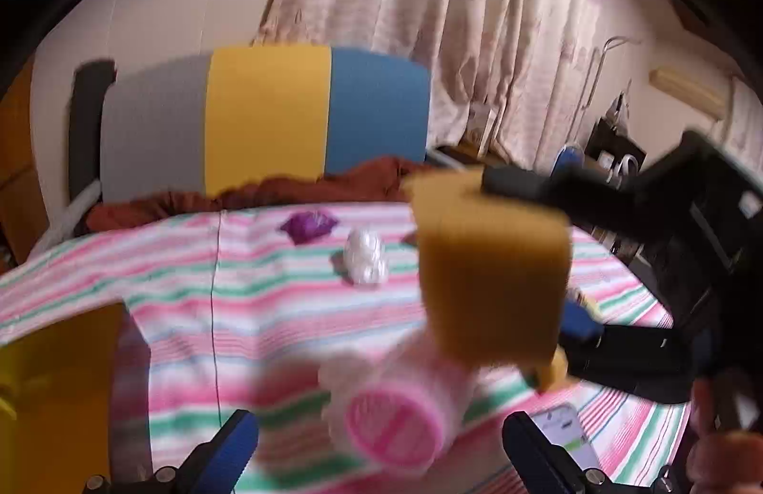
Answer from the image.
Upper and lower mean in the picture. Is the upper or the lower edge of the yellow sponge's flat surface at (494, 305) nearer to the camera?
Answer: The upper edge.
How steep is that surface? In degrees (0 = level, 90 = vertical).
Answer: 88 degrees.
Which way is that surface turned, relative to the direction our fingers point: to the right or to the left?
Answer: Left.
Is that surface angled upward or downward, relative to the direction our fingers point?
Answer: Down.
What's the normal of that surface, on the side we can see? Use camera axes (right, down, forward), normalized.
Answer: (-0.19, 0.42, -0.89)
